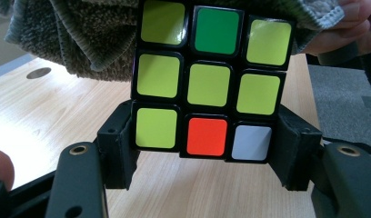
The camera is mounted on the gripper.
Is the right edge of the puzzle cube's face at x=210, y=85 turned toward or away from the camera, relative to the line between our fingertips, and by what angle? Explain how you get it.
Normal (right, down, forward): (0.06, 0.25, -0.97)
Line between the fingertips: (1.00, 0.00, 0.04)
Result: Away from the camera by 1 deg
